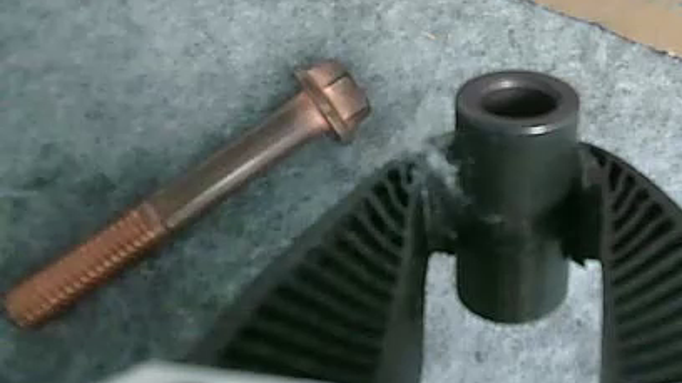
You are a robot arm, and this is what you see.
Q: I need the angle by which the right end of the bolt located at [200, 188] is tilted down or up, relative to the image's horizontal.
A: Up by 35 deg
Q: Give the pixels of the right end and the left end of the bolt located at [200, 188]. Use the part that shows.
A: [356, 81] and [12, 318]
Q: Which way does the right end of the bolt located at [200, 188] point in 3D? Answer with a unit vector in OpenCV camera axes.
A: x=0.80, y=-0.59, z=0.01
